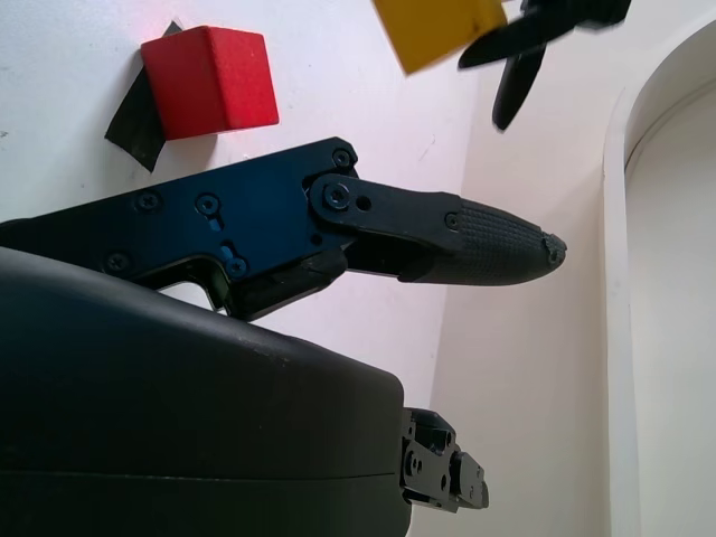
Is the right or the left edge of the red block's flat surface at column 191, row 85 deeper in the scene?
The left edge.
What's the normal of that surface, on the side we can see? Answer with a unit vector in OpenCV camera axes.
(-0.45, 0.38, -0.81)
